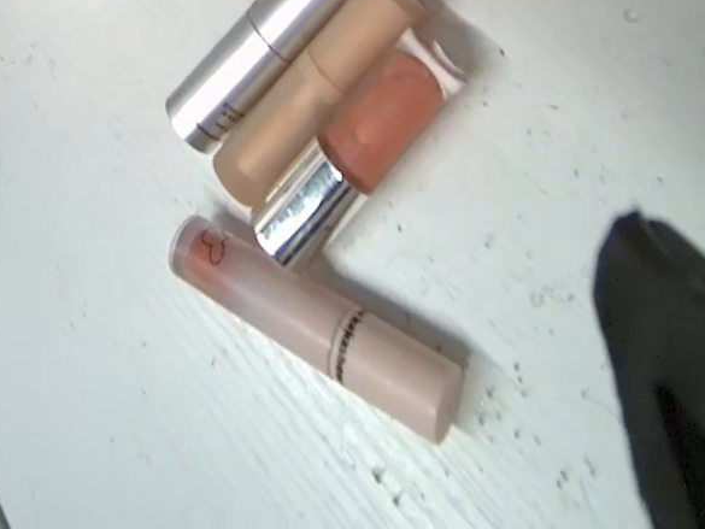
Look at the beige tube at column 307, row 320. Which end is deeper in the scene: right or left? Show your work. Ends: right column 455, row 411; left column 175, row 238
Axis, left to right (right, down, forward): (0.86, 0.37, -0.36)
Result: The left end
